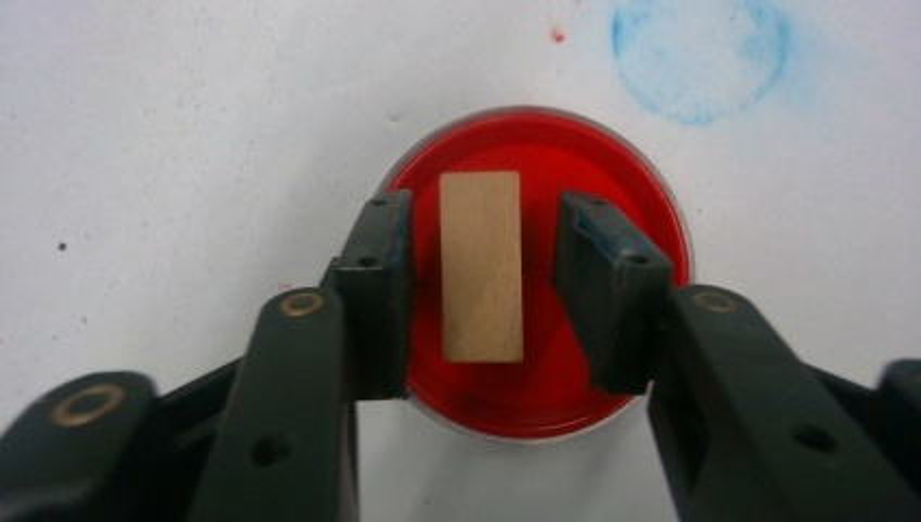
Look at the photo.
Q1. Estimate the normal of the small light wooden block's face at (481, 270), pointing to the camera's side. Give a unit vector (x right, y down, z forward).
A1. [-0.03, 0.04, -1.00]

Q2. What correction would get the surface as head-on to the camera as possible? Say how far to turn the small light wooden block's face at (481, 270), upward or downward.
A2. Turn it 3 degrees upward

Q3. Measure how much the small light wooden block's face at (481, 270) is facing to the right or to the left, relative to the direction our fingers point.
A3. 2 degrees to the left

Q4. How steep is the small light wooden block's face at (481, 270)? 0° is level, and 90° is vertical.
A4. 4 degrees

